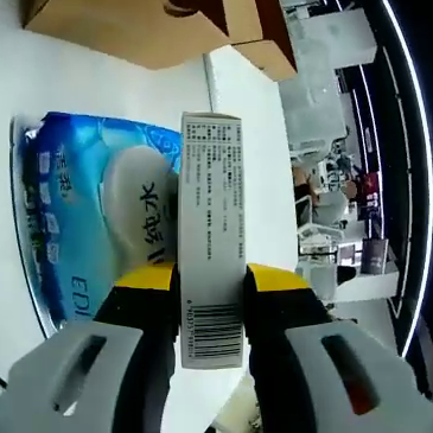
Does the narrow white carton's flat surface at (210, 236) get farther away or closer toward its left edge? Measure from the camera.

Closer

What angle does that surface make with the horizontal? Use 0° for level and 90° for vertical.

53 degrees

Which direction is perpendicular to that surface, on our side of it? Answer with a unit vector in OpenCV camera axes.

[0.17, 0.01, -0.99]

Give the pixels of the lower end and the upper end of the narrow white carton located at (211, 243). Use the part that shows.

(208, 368) and (211, 114)

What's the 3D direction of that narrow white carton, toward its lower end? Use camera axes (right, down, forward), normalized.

[0.00, 1.00, 0.01]

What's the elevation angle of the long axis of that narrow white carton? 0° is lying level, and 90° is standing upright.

1 degree

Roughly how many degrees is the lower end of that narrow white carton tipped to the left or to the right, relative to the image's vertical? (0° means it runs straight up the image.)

Left by 1 degree

